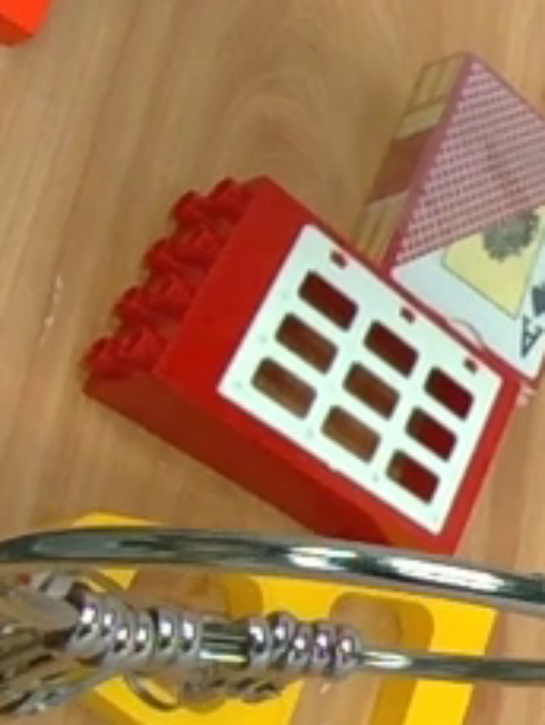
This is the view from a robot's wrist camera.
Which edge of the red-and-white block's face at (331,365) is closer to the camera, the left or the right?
Left
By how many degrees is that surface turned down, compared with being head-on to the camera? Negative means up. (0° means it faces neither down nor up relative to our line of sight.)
-11
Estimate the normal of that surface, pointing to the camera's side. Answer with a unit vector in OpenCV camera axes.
x=0.54, y=-0.16, z=-0.82
